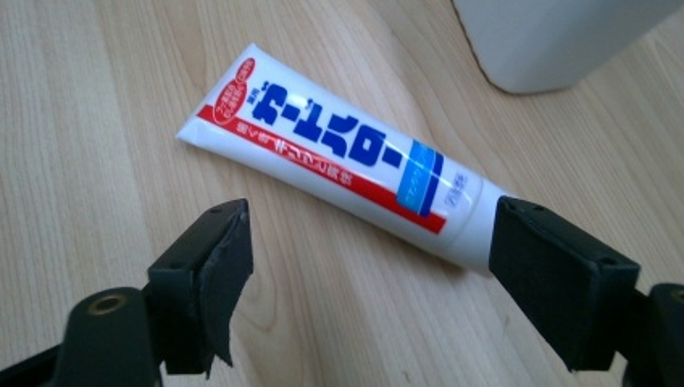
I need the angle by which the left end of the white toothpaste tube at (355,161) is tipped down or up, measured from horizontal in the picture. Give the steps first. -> Ends: left (205,77); right (504,246)
Result: up by 30°
